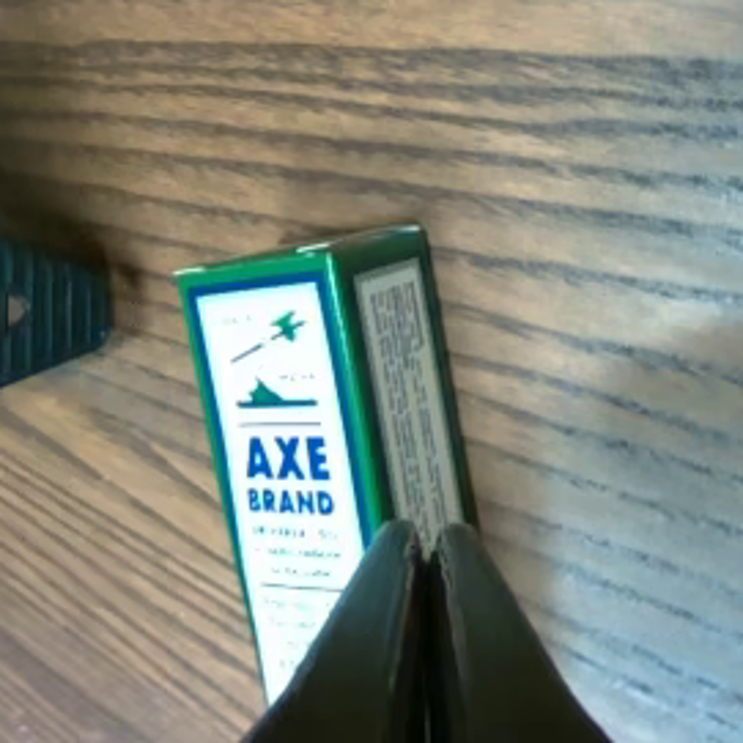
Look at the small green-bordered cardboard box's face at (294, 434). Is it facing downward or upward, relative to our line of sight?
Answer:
down
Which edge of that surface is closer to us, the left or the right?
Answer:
right
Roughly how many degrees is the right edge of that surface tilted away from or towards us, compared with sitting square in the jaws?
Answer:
towards by 27°
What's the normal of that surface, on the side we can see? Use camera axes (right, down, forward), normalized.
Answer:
x=-0.51, y=0.26, z=-0.82
